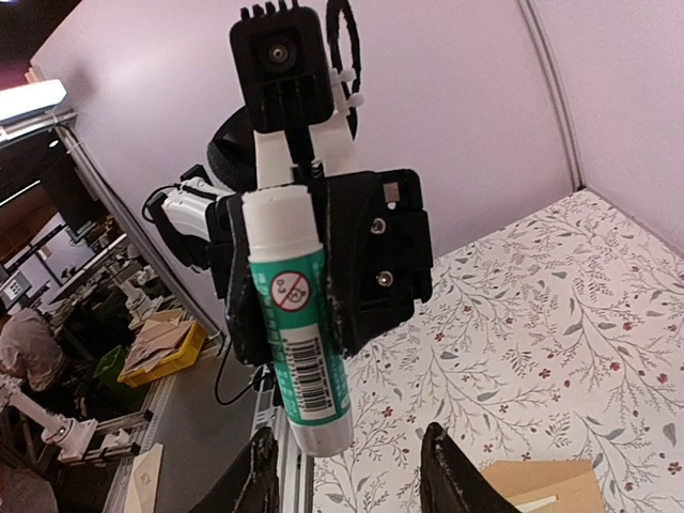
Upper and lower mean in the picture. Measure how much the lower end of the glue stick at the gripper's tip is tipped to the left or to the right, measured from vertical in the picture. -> To the right by 12 degrees
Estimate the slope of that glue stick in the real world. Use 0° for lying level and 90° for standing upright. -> 64 degrees
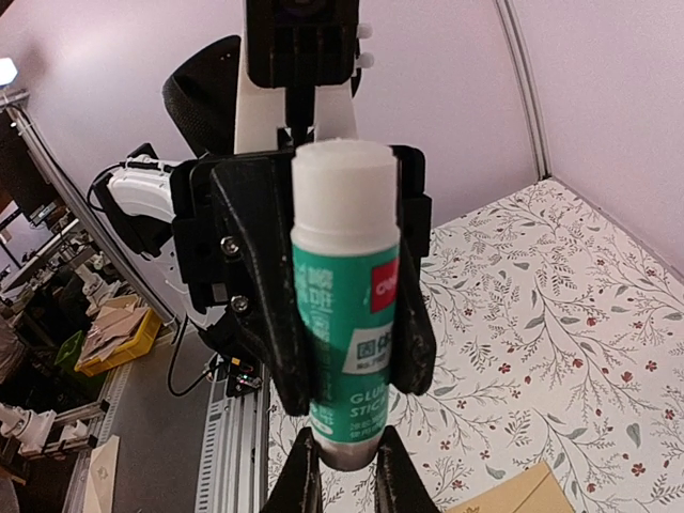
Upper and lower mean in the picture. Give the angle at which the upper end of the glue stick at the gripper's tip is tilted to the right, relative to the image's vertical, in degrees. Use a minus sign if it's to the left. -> -2
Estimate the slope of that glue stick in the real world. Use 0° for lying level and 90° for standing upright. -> 64 degrees
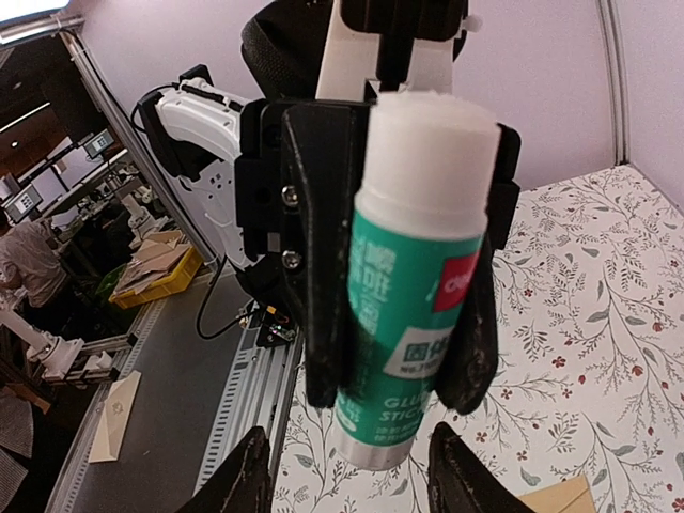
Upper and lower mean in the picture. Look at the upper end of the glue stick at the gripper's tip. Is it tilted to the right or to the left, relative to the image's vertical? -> To the right
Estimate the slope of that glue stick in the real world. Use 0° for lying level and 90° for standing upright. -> 61 degrees
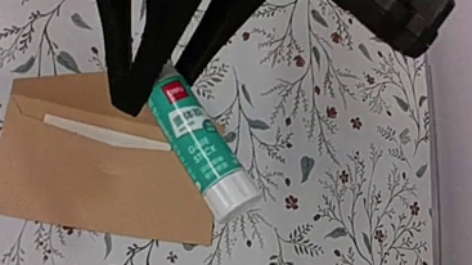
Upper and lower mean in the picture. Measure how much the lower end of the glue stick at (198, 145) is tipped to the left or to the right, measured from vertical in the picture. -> To the right by 32 degrees
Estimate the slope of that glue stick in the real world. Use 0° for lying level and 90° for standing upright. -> 21 degrees
